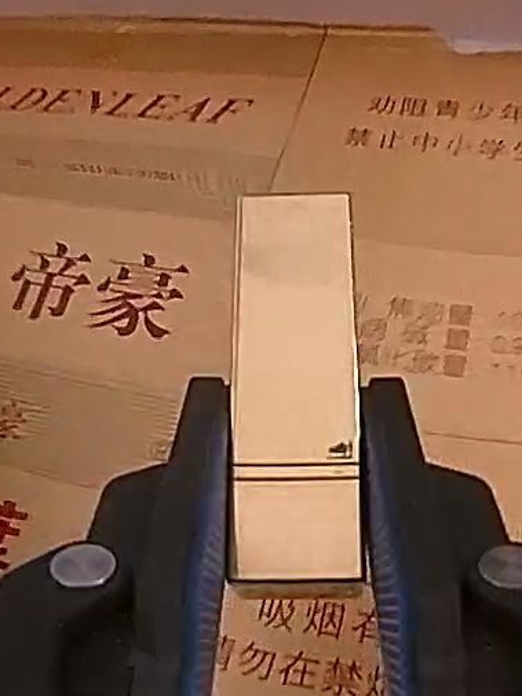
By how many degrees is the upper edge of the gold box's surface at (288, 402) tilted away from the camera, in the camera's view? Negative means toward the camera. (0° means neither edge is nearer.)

20

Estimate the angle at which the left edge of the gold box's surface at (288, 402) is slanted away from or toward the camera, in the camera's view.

4° away.

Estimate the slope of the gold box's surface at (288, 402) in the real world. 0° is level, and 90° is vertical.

8°.

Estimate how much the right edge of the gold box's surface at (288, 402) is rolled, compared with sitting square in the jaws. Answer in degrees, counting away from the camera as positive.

-3

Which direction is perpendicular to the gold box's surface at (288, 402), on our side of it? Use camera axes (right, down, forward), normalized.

[-0.09, -0.40, -0.91]

